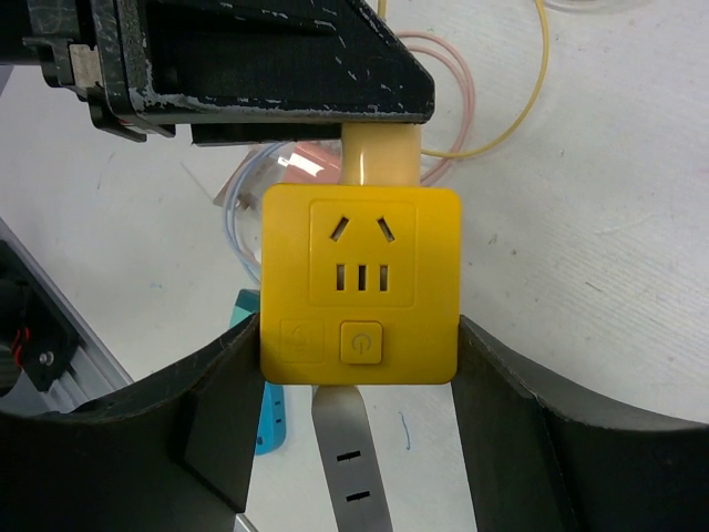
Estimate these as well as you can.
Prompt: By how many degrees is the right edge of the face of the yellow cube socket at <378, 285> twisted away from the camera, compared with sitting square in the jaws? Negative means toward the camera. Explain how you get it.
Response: Normal (right, down, forward): (0.06, 0.00, -1.00)
Line between the fingertips: (1.00, 0.00, -0.02)
Result: 5

